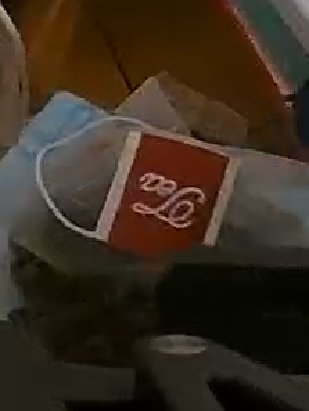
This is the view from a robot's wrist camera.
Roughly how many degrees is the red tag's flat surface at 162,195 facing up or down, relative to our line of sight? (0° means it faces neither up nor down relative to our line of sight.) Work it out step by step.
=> Normal (right, down, forward): [0.16, -0.29, -0.94]
Result: 17° up
